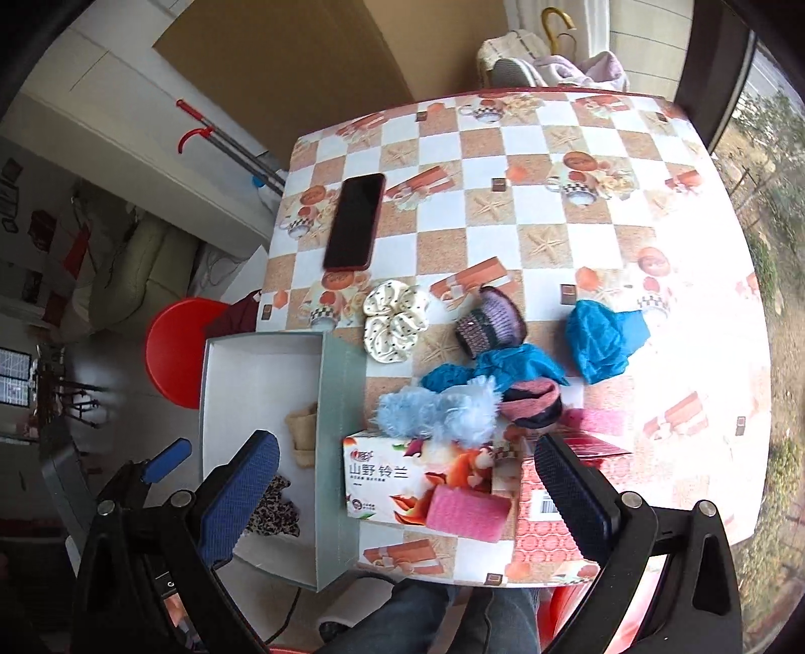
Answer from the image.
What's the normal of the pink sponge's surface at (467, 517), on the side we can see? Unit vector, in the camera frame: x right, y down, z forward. x=-0.30, y=-0.20, z=-0.93
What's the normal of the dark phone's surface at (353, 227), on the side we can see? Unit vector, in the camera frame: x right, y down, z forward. x=-0.33, y=-0.20, z=-0.92
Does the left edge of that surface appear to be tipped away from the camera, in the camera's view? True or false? True.
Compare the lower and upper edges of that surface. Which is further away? Upper.
